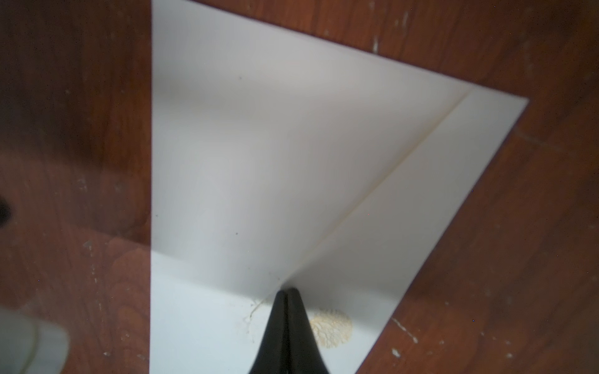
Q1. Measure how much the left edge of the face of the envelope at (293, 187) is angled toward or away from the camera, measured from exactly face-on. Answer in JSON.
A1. {"direction": "away", "degrees": 7}

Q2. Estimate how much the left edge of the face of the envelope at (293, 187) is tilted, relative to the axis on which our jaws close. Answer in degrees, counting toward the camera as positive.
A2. -8

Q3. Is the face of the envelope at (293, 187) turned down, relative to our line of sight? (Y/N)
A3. Y

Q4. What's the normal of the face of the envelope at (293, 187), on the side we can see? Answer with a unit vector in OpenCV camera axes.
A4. x=-0.08, y=0.38, z=-0.92

